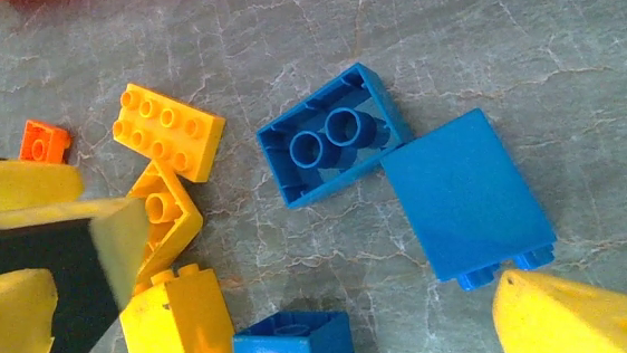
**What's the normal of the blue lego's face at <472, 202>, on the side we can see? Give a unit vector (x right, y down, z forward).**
x=-0.46, y=0.01, z=-0.89

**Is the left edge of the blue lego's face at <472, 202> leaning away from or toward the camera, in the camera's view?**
Away from the camera.

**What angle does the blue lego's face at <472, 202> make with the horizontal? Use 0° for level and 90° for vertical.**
0°.

